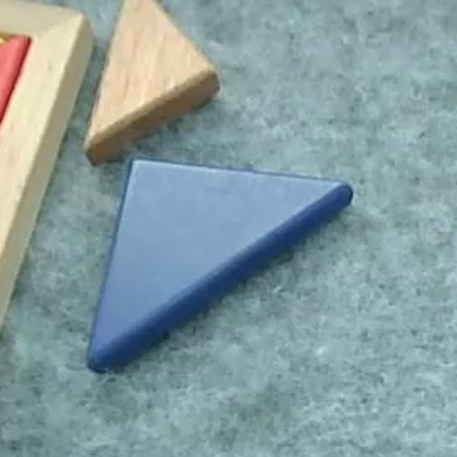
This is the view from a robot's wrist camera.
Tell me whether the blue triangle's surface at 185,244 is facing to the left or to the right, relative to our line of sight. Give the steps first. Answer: Normal (right, down, forward): x=-0.16, y=-0.46, z=-0.87
Result: To the left.
